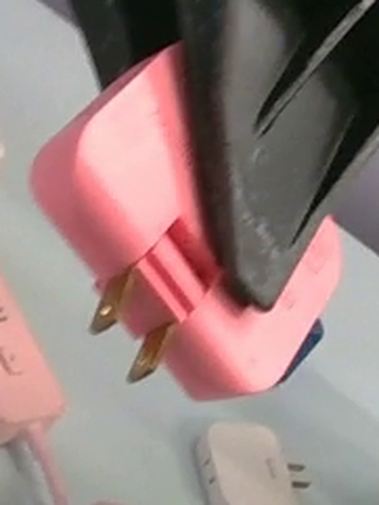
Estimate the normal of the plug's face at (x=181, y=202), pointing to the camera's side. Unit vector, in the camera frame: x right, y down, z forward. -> x=0.68, y=-0.25, z=-0.69
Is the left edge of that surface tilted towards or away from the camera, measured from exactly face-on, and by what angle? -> towards by 44 deg
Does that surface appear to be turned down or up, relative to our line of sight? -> up
